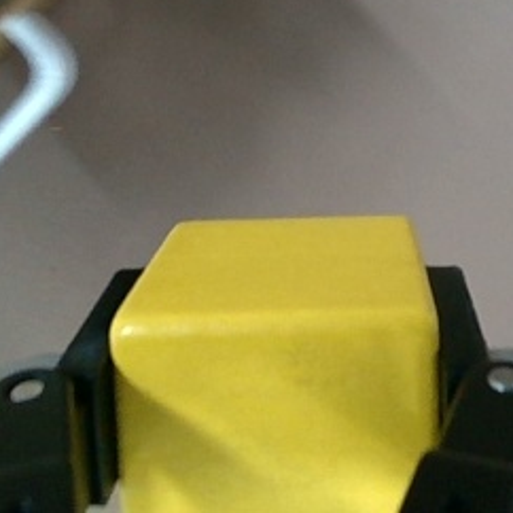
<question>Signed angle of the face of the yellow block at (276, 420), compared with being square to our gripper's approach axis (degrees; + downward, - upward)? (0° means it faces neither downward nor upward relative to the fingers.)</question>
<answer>1</answer>
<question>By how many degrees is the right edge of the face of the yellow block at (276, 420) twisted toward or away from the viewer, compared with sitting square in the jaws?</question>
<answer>toward the viewer by 1 degree</answer>
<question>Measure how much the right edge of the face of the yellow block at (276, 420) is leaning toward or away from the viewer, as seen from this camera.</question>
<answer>toward the viewer by 5 degrees</answer>
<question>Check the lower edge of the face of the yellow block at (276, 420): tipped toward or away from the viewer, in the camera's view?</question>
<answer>away from the viewer</answer>
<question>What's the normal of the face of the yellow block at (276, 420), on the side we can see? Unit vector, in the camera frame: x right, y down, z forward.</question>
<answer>(-0.11, 0.41, -0.91)</answer>
